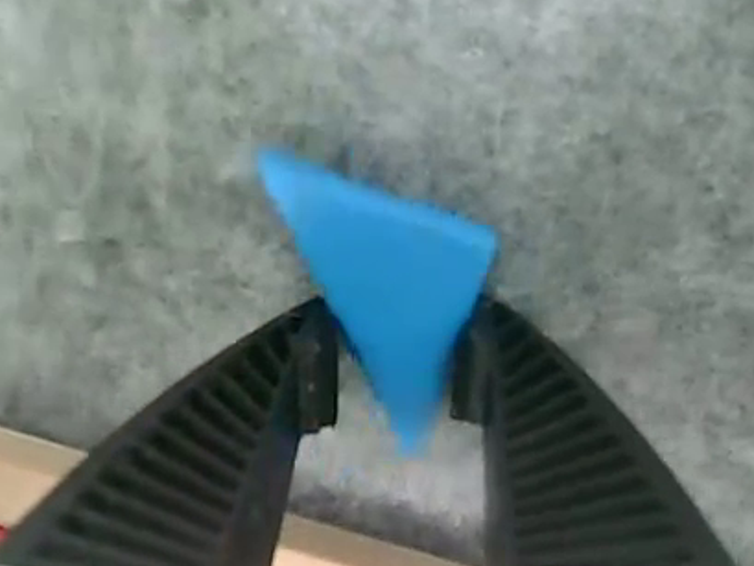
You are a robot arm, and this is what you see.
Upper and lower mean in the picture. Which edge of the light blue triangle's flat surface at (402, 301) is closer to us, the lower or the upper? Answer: Upper
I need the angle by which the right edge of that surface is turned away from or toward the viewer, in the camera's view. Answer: 2° toward
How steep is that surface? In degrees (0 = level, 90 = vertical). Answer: 12°
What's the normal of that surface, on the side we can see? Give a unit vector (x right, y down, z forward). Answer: x=-0.06, y=0.49, z=-0.87
